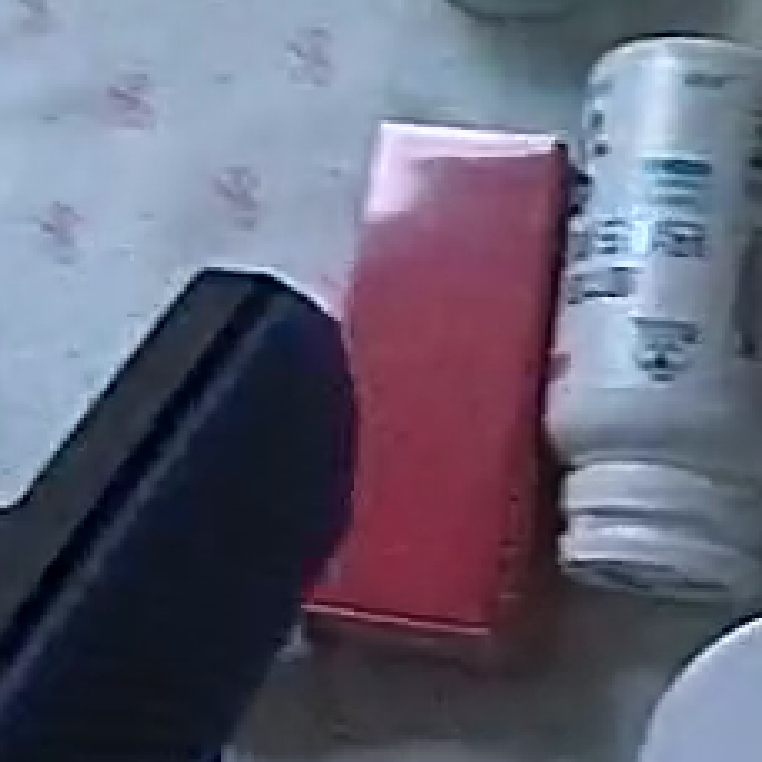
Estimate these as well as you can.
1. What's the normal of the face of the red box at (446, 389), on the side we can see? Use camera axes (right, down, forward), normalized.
(-0.33, -0.30, -0.90)
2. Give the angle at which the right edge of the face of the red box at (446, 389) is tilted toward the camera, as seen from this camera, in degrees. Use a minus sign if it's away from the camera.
19
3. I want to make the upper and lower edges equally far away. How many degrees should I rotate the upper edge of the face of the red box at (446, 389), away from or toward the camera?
turn it 18 deg toward the camera
